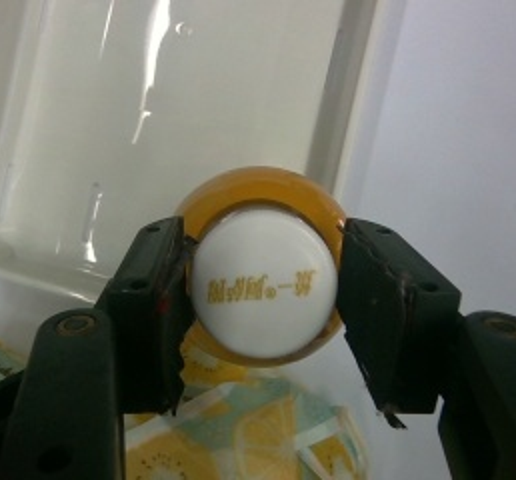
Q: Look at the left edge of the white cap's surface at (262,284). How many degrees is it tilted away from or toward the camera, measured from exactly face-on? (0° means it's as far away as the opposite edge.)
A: toward by 2°
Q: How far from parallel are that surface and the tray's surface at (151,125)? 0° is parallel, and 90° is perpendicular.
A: 3°
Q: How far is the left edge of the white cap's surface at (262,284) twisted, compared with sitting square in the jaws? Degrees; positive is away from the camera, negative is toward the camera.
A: 3
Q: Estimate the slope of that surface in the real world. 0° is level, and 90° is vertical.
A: 3°
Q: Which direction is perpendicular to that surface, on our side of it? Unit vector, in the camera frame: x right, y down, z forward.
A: (0.03, 0.06, -1.00)
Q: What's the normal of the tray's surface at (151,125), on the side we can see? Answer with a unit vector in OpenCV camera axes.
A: (0.01, 0.02, -1.00)
